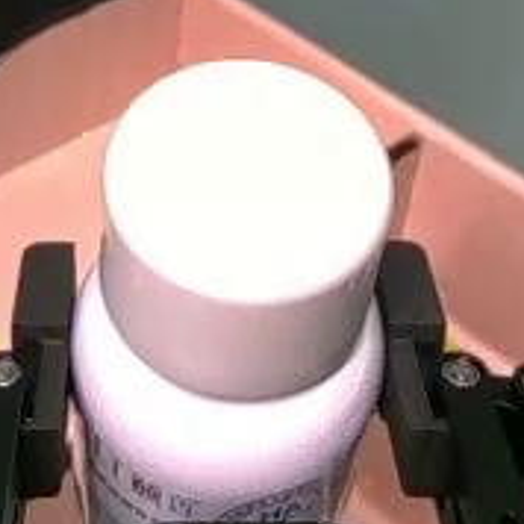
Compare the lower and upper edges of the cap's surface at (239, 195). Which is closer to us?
lower
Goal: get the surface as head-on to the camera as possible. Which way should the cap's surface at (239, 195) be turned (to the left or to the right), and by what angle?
turn it 3° left
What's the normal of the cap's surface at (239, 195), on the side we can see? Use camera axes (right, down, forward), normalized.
(0.05, -0.58, -0.81)
